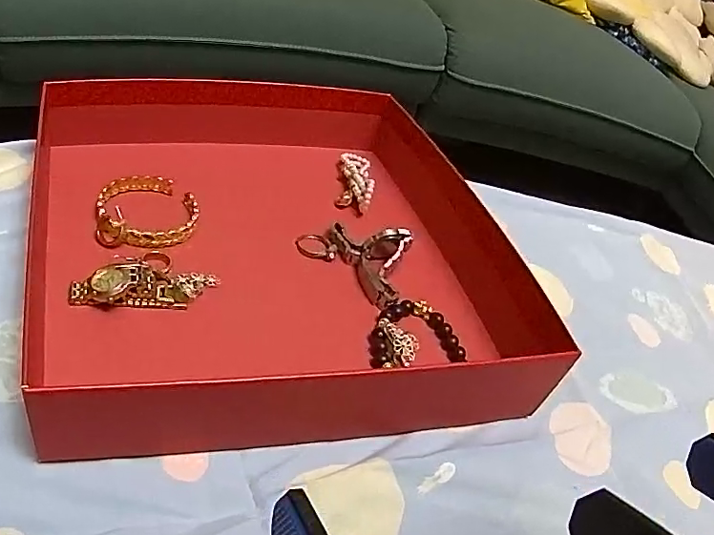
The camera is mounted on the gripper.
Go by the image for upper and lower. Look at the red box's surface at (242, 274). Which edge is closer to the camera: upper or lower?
Lower
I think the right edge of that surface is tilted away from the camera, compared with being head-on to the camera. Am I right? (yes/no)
Yes
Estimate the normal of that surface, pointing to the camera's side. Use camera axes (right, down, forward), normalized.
x=0.29, y=-0.73, z=-0.62
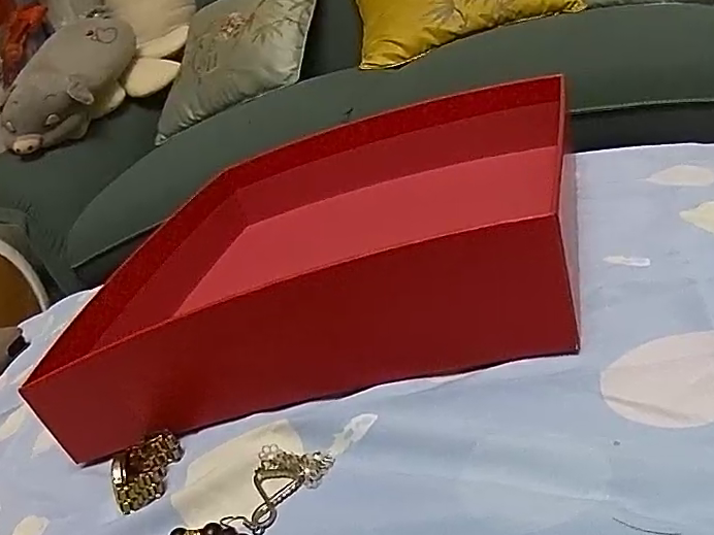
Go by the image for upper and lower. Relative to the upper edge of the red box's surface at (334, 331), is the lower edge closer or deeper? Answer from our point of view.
Deeper
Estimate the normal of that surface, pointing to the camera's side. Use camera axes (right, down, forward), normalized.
x=-0.24, y=0.50, z=-0.84
